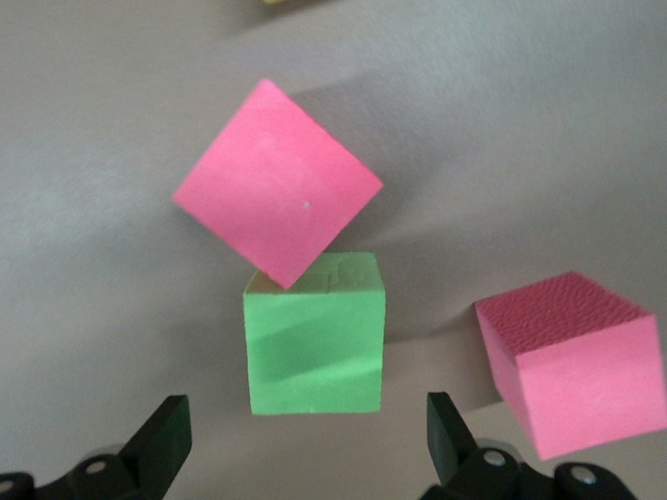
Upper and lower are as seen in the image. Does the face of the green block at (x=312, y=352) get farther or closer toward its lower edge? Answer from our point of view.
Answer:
farther
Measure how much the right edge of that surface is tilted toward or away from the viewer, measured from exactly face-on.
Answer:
6° toward
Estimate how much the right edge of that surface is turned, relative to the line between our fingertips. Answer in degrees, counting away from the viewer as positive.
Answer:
-3
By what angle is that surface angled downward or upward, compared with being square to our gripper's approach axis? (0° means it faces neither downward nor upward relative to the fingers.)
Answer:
10° down
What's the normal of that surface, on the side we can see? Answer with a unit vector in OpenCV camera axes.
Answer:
[-0.04, 0.28, -0.96]
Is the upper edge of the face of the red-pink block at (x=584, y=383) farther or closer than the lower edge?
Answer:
closer
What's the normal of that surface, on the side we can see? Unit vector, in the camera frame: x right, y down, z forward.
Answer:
[-0.04, 0.25, -0.97]
